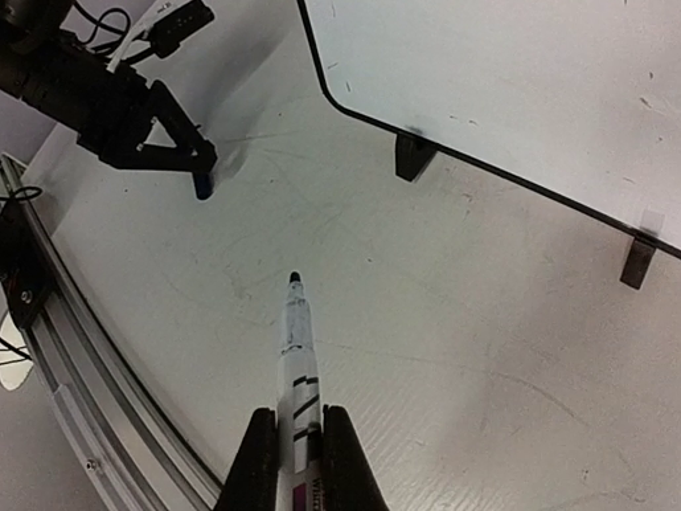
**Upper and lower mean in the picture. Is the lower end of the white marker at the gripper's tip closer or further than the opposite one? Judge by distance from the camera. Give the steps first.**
Ends: lower (300,510); upper (297,273)
Axis, upper to lower (right, down, forward): [0.09, 0.58, -0.81]
Result: Closer

